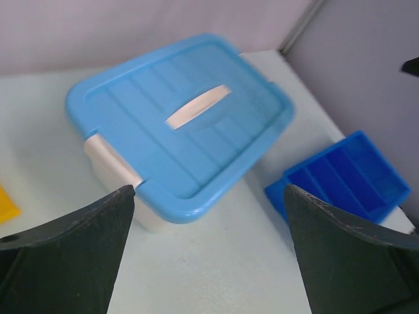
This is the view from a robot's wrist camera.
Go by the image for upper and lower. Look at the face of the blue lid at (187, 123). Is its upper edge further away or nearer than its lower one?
further away
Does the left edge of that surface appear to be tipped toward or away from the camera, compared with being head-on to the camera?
toward
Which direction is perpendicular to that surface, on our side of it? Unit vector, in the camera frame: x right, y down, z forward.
[0.34, -0.49, -0.80]
